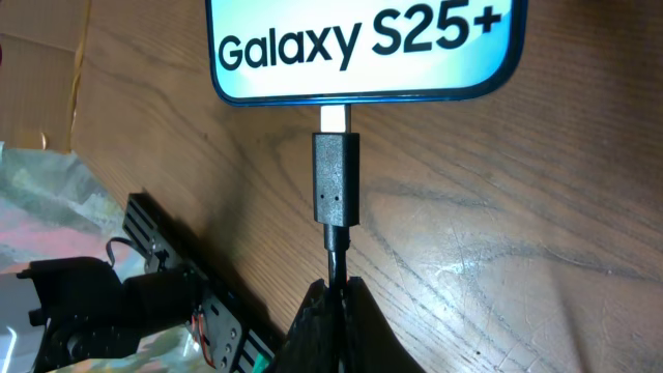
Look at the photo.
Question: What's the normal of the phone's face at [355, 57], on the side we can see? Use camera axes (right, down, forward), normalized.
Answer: [-0.38, 0.21, -0.90]

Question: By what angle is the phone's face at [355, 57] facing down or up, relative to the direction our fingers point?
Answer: 11° up.

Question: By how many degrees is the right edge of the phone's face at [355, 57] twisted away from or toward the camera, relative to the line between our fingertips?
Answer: 23° toward.

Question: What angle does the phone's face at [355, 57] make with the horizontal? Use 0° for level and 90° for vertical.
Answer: 18°.

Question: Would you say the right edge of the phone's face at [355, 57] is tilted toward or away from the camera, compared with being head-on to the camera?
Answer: Toward.

